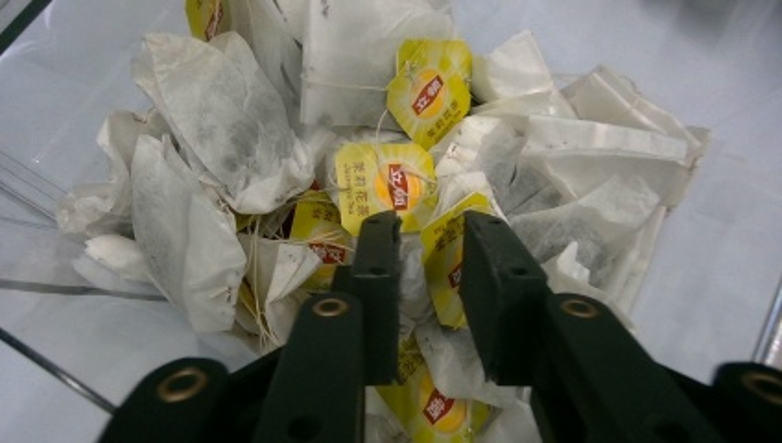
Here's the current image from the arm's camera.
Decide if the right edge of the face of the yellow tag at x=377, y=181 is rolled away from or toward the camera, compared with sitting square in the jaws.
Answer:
away from the camera
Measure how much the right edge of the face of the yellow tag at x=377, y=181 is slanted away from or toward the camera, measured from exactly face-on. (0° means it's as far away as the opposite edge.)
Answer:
15° away from the camera
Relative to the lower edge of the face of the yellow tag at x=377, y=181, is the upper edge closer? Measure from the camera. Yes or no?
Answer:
no
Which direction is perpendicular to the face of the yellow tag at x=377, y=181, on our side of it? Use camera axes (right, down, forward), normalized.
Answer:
(0.28, -0.16, -0.95)
